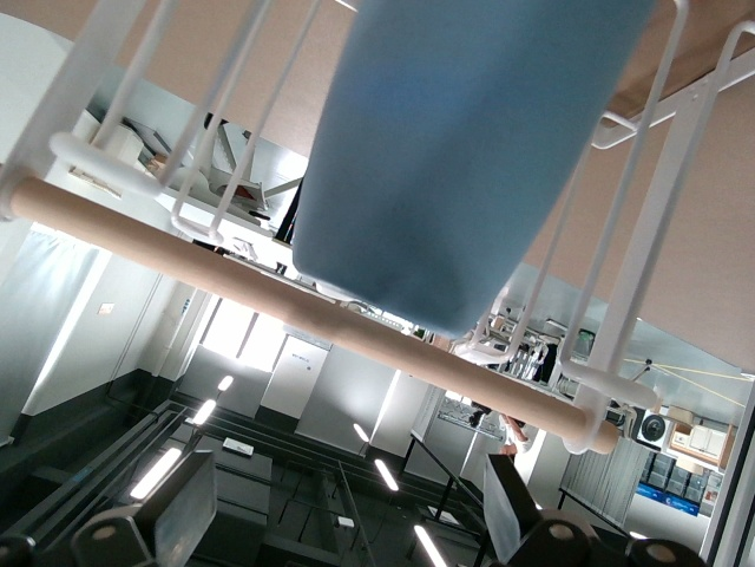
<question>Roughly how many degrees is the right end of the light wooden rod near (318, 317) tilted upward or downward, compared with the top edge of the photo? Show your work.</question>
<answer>Ends: right (588, 427); left (11, 190)
Result: 22° downward</answer>
